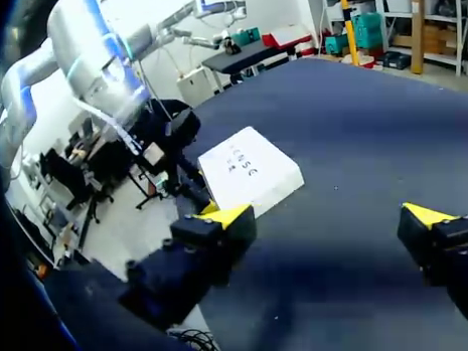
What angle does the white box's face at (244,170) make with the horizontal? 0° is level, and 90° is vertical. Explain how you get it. Normal (right, down, forward): x=-0.43, y=-0.66, z=-0.62
Up: x=-0.44, y=-0.68, z=-0.59
Result: 2 degrees
